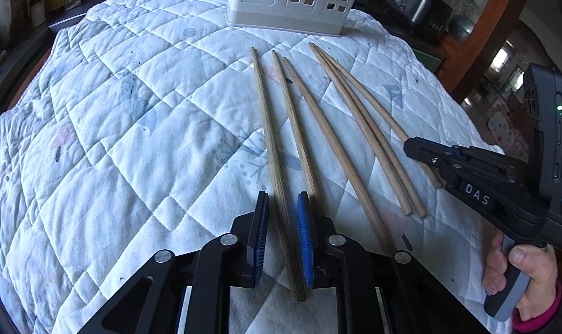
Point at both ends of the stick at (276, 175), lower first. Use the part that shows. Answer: (301, 301) and (254, 46)
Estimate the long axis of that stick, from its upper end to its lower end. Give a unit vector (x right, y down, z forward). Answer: (0.17, 0.86, -0.48)
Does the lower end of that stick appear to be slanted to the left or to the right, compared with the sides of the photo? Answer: Right.
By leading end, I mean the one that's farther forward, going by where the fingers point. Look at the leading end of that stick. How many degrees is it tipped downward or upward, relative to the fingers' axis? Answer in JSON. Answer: {"direction": "up", "degrees": 40}
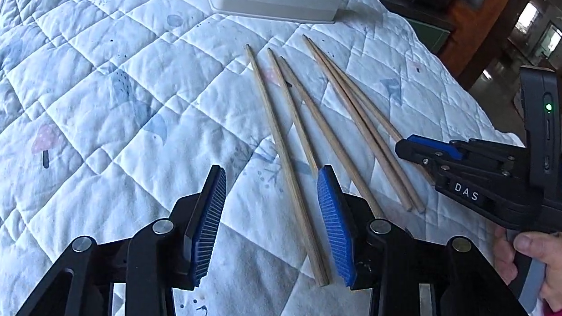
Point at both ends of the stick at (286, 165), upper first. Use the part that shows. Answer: (248, 43) and (324, 285)
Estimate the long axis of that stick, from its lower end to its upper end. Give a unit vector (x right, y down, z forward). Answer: (-0.25, -0.83, 0.49)
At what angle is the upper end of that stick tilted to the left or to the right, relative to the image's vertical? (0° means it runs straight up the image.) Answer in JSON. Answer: {"direction": "left", "degrees": 17}
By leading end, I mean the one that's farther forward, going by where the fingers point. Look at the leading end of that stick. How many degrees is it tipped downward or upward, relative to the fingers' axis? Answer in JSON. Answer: {"direction": "up", "degrees": 32}
